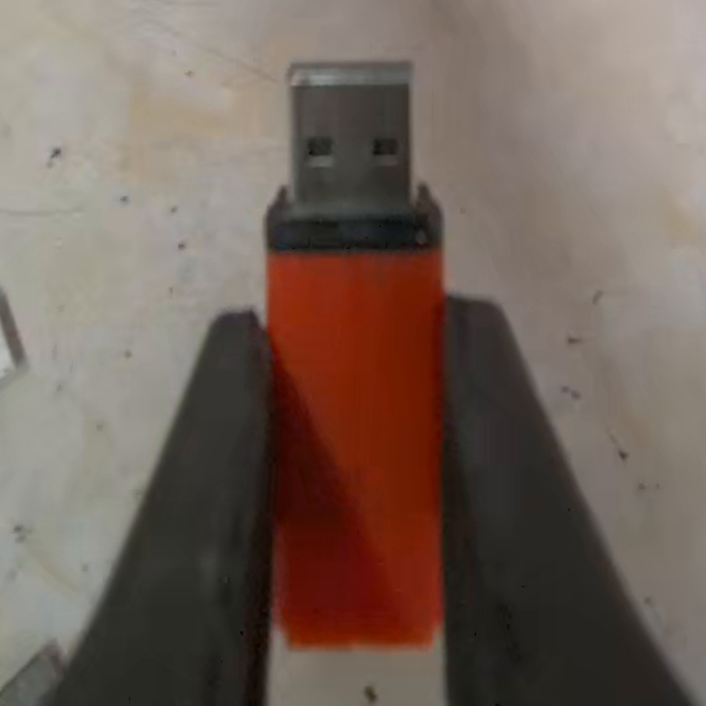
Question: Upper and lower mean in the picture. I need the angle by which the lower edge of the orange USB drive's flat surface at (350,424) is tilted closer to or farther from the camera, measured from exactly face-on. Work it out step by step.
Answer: Normal (right, down, forward): x=0.07, y=0.40, z=-0.91
Result: 27 degrees farther.

